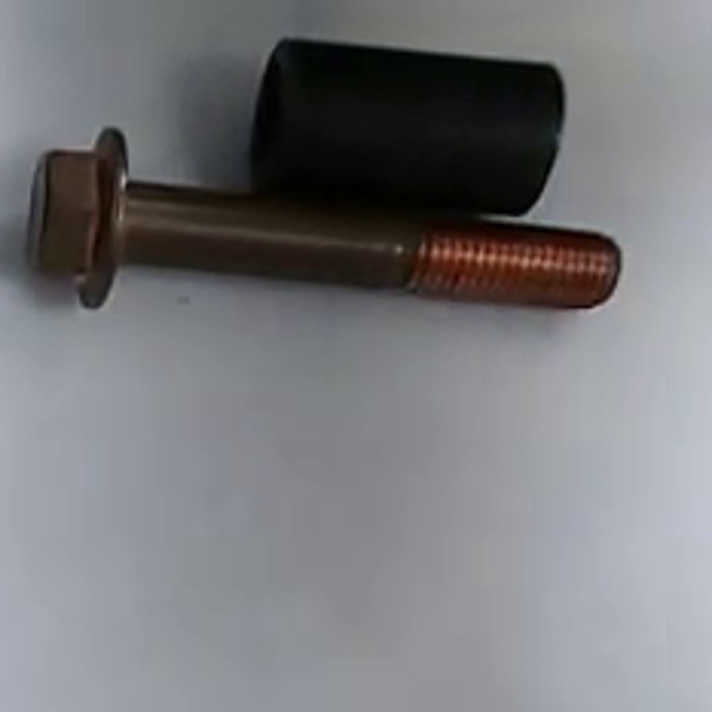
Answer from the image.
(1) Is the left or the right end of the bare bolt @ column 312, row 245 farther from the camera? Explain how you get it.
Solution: Ends: right column 619, row 278; left column 29, row 215
Axis, left to right (right, down, forward): [0.93, 0.12, 0.36]
Result: Right
